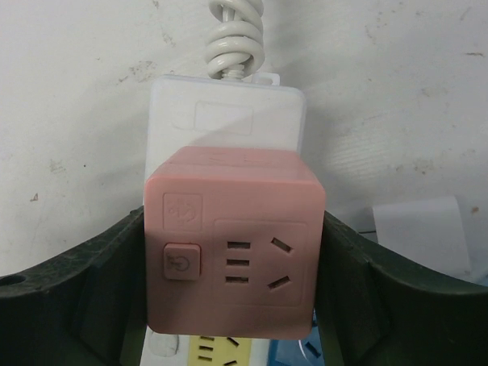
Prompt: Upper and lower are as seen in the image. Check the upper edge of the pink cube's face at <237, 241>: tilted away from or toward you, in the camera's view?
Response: Toward me

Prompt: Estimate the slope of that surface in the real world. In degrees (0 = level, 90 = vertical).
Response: 23°

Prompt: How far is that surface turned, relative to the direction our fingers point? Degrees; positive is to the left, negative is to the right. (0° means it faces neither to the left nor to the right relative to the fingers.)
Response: 1

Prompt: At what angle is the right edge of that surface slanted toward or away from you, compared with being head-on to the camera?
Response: Toward me by 1°

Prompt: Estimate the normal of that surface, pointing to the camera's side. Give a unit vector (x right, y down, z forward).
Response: [0.00, 0.19, -0.98]

